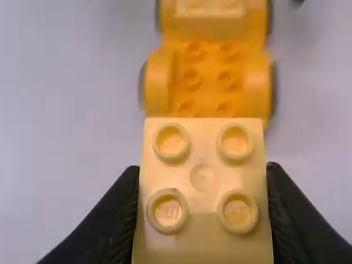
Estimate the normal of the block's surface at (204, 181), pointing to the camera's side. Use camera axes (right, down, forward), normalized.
[-0.07, -0.27, -0.96]

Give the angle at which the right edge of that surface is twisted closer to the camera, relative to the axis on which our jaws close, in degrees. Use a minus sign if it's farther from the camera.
-1

